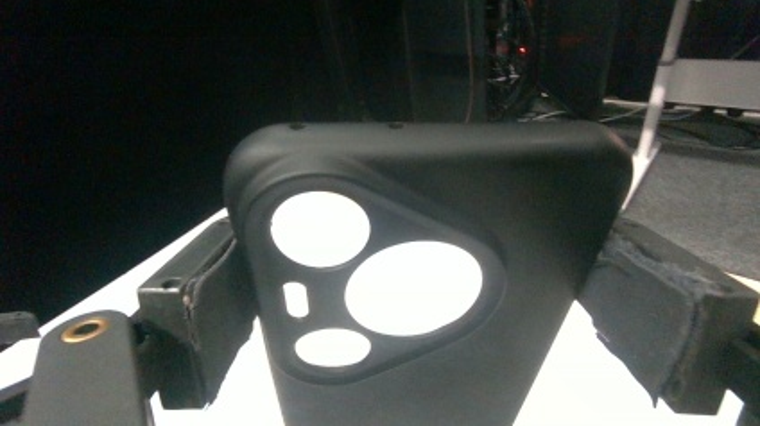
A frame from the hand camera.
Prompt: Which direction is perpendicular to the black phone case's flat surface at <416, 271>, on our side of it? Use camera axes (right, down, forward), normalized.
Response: (0.08, 0.46, -0.88)

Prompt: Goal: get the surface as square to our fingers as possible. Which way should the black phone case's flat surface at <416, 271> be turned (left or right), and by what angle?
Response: turn it left by 4 deg

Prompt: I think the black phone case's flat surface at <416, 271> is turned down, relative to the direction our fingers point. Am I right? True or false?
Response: true

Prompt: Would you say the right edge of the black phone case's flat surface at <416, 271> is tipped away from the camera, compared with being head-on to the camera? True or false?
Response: true

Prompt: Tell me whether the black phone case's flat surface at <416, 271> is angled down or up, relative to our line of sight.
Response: down

